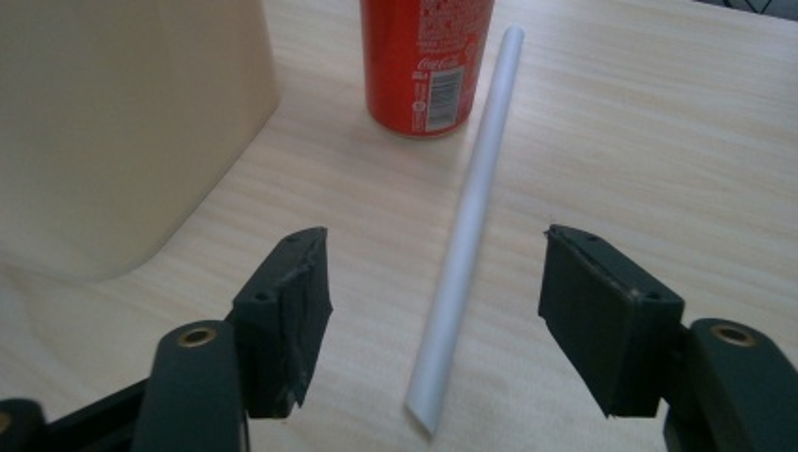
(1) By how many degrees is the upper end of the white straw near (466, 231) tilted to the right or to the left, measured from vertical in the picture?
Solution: to the right by 13°
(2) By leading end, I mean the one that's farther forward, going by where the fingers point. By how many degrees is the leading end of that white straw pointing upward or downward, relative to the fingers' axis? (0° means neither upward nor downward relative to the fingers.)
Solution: upward by 40°
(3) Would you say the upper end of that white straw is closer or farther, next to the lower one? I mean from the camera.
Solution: farther
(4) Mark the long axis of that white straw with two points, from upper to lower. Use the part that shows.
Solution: (514, 26) and (418, 430)
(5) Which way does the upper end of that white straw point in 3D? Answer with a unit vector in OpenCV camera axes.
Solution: (0.28, -0.81, 0.52)
